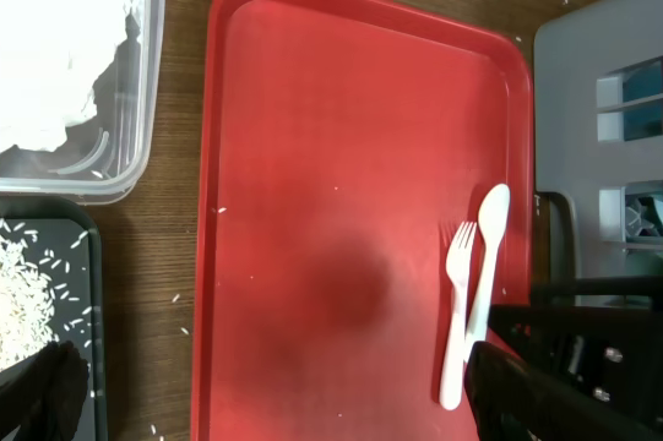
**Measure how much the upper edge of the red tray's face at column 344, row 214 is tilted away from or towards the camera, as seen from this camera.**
away from the camera by 2 degrees

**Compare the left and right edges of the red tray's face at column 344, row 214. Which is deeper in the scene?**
the right edge

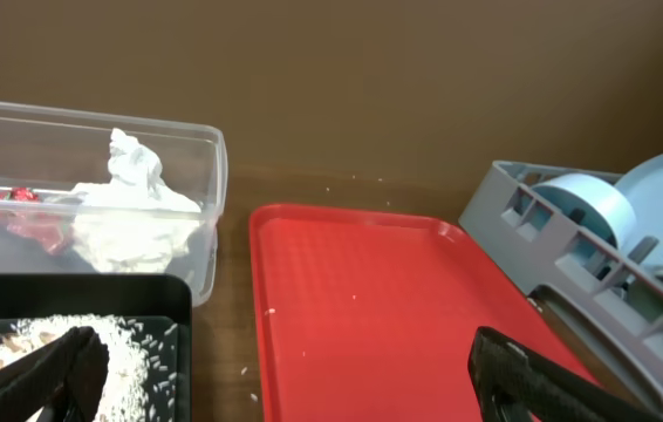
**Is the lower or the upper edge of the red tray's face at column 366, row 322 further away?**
the upper edge

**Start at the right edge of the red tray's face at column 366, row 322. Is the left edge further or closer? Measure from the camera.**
closer

